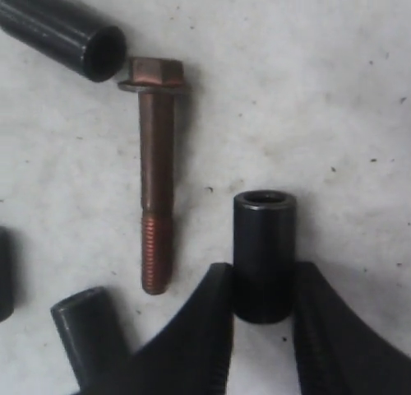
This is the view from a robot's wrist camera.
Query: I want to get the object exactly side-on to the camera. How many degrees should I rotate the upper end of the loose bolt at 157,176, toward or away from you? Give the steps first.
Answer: Ends: upper 156,58; lower 157,294
Axis, lower to upper (right, down, forward): (0.03, -0.94, -0.35)
Result: Turn it away from me by 19 deg.
